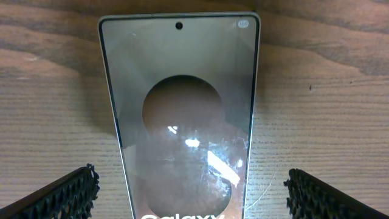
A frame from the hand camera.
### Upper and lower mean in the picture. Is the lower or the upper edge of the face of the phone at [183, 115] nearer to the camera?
Upper.

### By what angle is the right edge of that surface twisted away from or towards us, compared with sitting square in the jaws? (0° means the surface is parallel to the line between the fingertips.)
Away by 2°.

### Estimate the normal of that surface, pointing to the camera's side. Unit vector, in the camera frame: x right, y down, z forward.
x=0.03, y=0.35, z=-0.94

